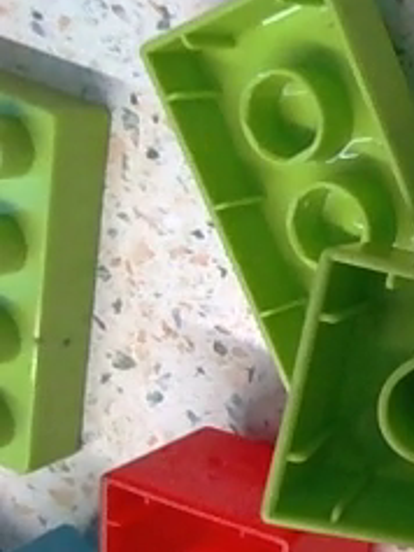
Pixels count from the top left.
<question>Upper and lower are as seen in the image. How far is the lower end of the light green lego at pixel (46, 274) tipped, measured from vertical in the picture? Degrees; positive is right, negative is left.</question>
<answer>-2</answer>
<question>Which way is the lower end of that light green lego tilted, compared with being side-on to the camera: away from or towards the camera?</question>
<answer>Away.</answer>
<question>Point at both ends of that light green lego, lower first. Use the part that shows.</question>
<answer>(40, 470) and (52, 79)</answer>
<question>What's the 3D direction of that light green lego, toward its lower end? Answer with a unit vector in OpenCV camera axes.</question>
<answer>x=-0.07, y=0.93, z=0.36</answer>
